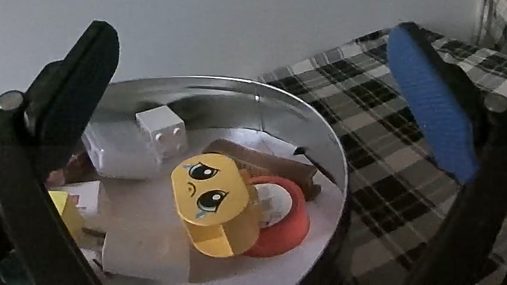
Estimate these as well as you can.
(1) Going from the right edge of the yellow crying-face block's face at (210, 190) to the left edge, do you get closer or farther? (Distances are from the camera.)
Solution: Farther
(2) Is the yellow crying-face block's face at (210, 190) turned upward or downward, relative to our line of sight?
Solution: Up
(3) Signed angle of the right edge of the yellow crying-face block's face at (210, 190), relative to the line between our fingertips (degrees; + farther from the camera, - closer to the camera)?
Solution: -11
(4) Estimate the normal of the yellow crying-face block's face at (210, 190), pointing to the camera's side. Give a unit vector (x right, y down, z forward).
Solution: x=-0.19, y=-0.79, z=-0.58
